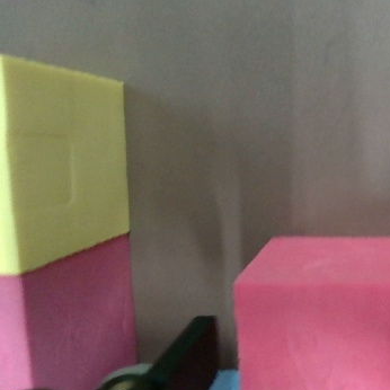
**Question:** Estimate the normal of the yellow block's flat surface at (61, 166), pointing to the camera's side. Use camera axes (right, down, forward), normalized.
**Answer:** (0.93, 0.01, -0.37)

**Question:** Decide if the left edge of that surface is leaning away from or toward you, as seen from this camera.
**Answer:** toward me

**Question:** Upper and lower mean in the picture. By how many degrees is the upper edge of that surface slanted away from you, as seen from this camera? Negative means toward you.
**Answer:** 0

